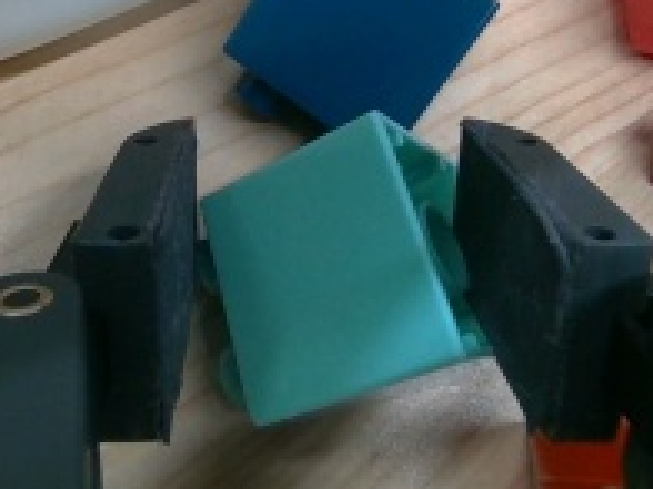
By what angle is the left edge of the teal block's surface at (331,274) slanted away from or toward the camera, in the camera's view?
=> 24° away.
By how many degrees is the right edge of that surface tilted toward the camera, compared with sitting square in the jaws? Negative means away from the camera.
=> 30
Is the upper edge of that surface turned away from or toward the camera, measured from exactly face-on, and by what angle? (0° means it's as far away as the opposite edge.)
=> 6° away.
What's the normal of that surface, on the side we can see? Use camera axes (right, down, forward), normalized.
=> [-0.42, -0.14, -0.90]
